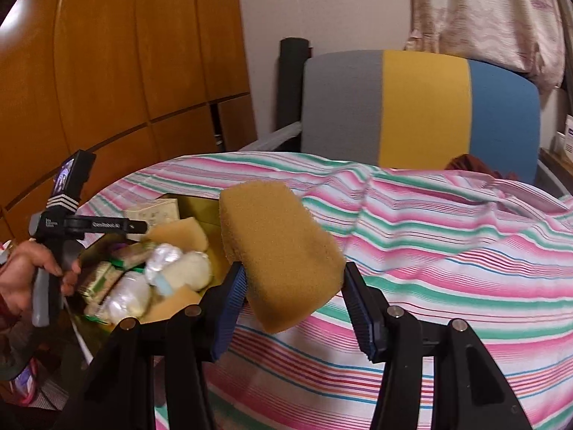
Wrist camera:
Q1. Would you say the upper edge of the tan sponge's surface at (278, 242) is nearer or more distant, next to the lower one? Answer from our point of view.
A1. More distant.

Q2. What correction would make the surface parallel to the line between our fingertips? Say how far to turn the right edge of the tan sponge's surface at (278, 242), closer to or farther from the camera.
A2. Turn it 10° closer to the camera.

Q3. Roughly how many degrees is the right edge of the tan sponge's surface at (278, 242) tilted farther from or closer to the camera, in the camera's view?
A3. 8° farther.

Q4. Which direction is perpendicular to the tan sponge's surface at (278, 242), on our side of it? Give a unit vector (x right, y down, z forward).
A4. (0.16, -0.57, -0.80)

